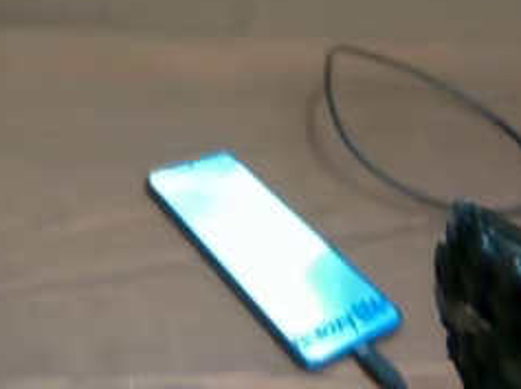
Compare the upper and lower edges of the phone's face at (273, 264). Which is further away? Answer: Upper
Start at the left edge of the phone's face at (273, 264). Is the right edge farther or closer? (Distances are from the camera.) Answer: Farther
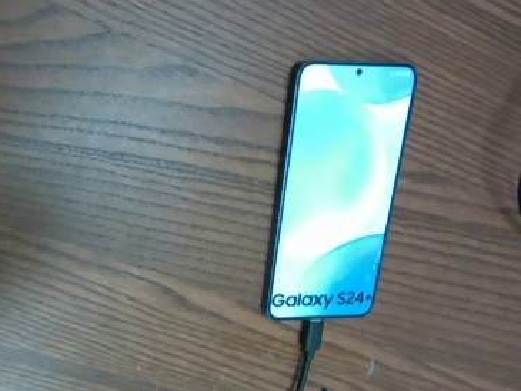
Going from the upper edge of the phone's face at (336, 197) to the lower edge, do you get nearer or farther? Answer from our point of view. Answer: Farther
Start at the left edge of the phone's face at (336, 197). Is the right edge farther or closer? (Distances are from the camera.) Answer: Farther
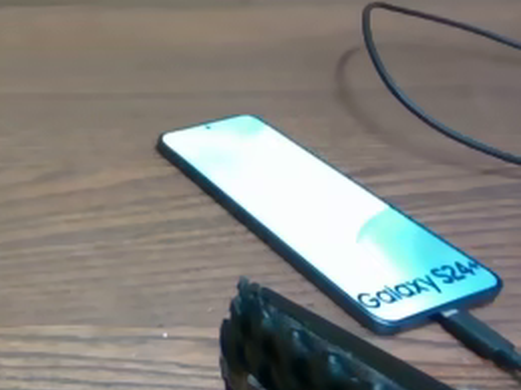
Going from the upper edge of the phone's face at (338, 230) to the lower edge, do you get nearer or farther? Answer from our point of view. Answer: Nearer
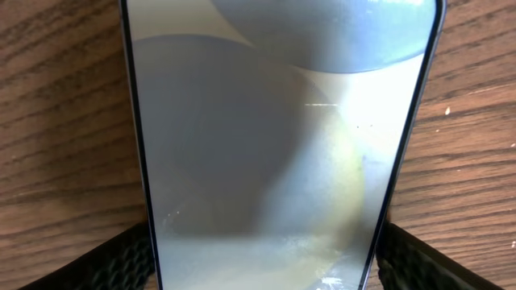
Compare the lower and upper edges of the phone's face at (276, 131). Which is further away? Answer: Lower
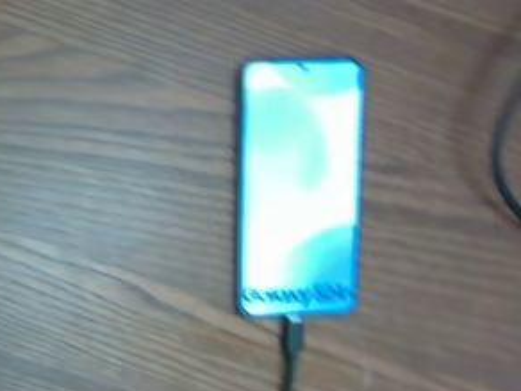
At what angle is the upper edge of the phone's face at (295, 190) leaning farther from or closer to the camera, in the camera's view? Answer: Farther by 7°
